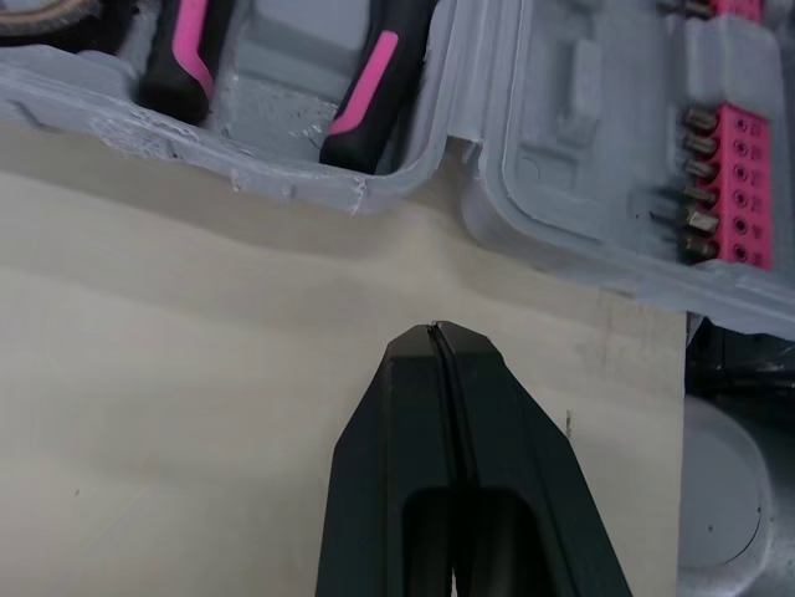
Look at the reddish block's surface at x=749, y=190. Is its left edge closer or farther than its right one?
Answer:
closer
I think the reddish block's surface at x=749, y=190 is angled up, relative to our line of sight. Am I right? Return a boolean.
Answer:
true
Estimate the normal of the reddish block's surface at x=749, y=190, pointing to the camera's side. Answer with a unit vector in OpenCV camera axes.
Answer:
[0.19, -0.21, -0.96]
